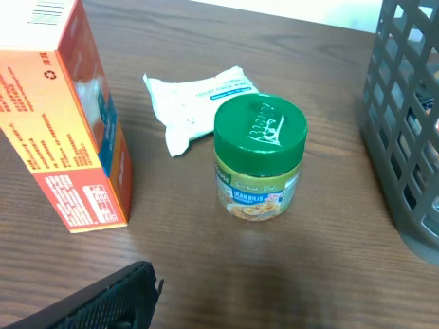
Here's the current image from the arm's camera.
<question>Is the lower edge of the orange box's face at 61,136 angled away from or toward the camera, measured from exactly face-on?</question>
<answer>away</answer>
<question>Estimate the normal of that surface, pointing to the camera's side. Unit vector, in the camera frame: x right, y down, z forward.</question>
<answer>[0.13, 0.72, -0.68]</answer>
